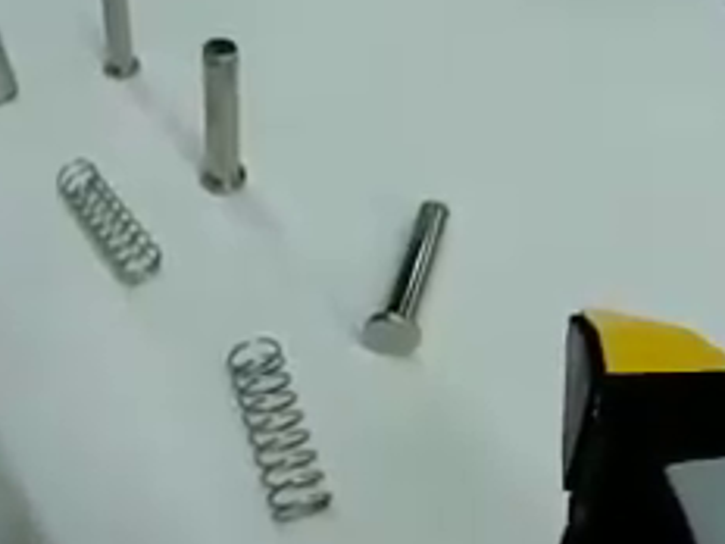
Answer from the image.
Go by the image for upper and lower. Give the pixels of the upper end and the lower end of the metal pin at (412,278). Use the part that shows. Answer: (437,201) and (384,354)
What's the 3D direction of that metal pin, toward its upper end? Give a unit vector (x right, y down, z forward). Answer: x=0.28, y=-0.66, z=0.70
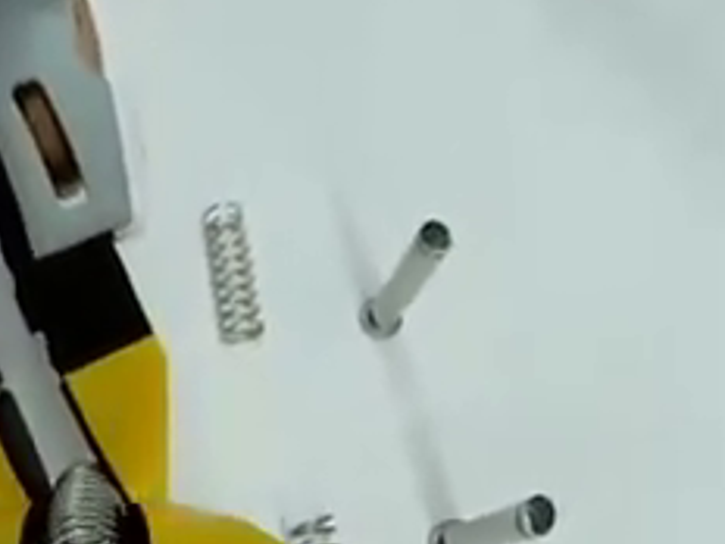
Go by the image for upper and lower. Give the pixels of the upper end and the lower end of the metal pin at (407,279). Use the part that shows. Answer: (443,224) and (369,333)
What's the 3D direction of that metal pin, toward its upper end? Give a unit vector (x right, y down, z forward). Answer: x=0.28, y=-0.48, z=-0.83
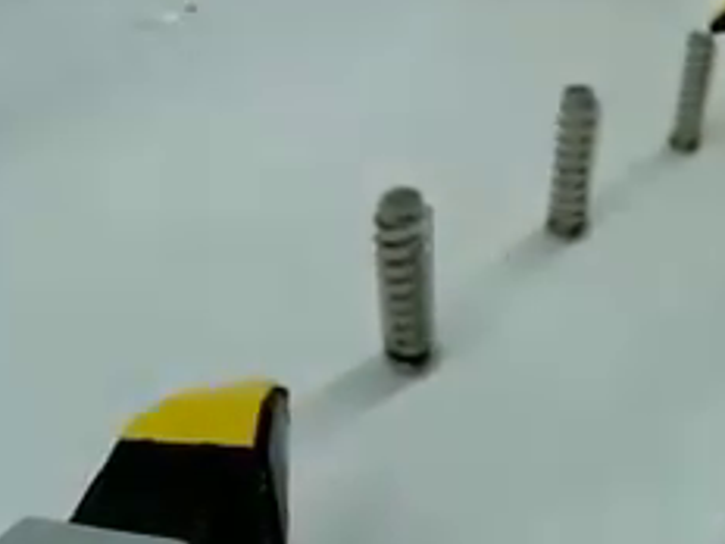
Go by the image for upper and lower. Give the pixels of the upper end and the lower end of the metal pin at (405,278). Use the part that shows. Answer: (402,188) and (410,367)
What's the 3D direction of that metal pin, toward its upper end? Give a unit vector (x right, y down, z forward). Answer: x=-0.06, y=-0.78, z=-0.62
